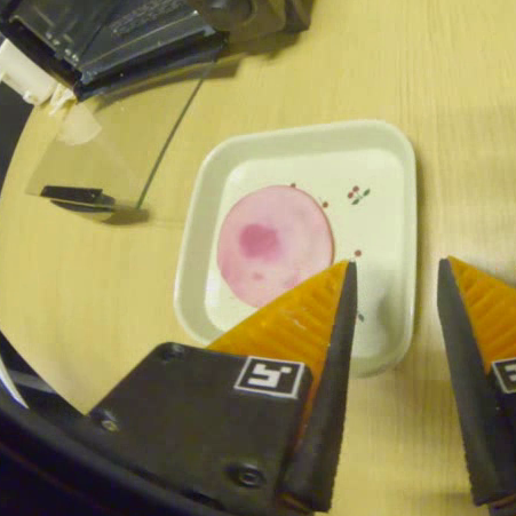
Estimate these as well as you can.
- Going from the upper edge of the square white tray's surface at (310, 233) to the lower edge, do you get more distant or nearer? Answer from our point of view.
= Nearer.
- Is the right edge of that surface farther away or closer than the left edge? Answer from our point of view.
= Closer.
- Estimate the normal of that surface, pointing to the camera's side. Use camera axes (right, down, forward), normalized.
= (-0.58, -0.16, -0.80)
